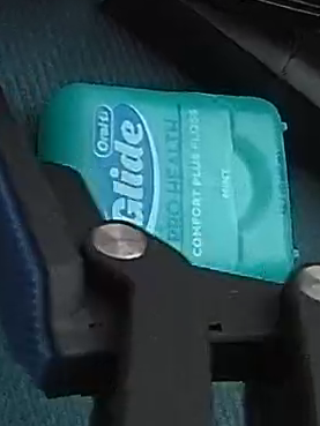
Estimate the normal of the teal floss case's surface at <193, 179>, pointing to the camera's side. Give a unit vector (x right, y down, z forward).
[0.47, -0.24, -0.85]
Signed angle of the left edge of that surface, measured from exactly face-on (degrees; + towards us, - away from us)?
31
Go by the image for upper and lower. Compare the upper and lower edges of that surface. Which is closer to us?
The lower edge.
